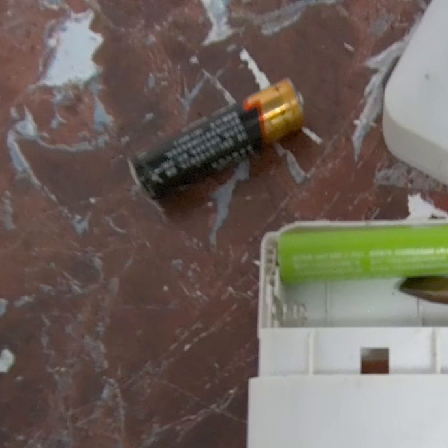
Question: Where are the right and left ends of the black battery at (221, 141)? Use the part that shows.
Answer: (301, 99) and (138, 183)

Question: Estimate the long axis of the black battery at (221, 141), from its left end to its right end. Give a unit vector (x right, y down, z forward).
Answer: x=0.88, y=-0.47, z=-0.10

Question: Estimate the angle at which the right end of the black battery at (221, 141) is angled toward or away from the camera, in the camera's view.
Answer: Toward the camera by 2 degrees

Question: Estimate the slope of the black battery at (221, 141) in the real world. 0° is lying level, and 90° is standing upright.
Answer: 1 degree

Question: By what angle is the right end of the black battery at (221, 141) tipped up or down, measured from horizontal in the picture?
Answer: Up by 27 degrees

